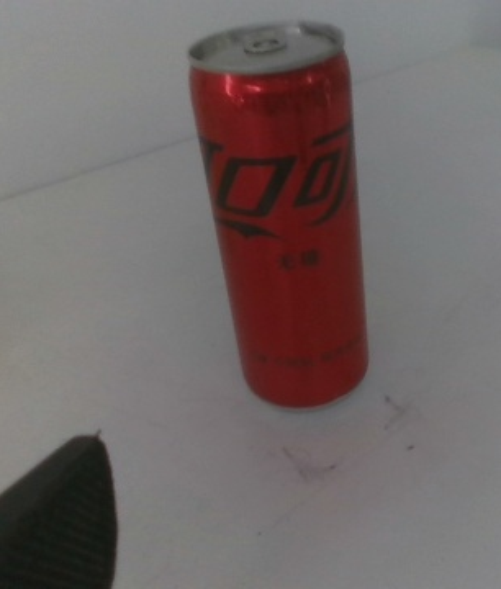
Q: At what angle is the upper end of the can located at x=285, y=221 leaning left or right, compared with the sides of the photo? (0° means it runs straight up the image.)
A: 6 degrees left.
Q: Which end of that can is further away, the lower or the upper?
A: Lower.
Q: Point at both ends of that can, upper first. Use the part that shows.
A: x=264, y=23 and x=305, y=407
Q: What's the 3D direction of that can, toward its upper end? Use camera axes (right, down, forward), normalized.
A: x=-0.12, y=-0.79, z=-0.60
